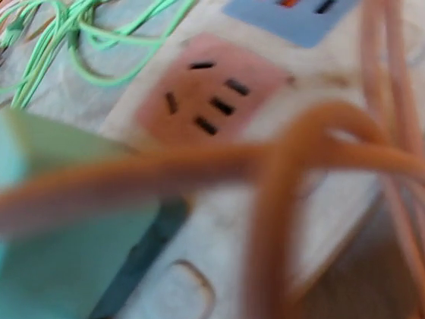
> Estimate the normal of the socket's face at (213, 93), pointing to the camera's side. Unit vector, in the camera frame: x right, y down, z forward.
x=-0.34, y=-0.31, z=-0.89
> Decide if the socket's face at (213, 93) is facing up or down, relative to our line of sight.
Up
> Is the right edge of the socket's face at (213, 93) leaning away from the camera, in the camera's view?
No
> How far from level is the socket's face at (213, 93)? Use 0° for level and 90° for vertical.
6 deg
